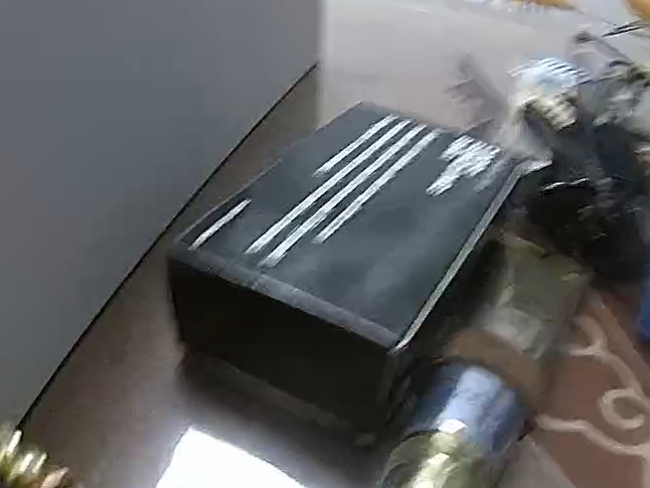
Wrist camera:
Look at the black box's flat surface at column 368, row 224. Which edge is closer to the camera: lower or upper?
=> Lower
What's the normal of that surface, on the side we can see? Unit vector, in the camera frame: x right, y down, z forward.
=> x=0.06, y=-0.80, z=-0.60
